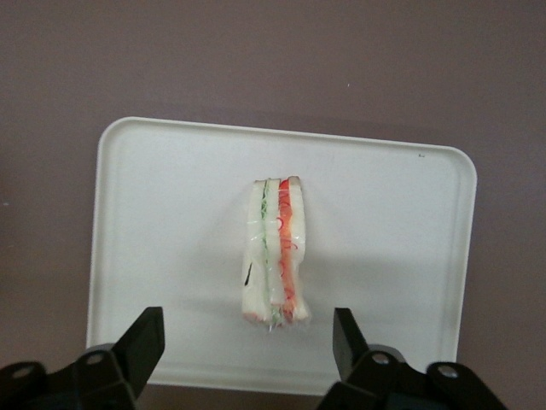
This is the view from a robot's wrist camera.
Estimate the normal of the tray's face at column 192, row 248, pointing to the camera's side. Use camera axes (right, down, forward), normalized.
(0.01, 0.03, -1.00)

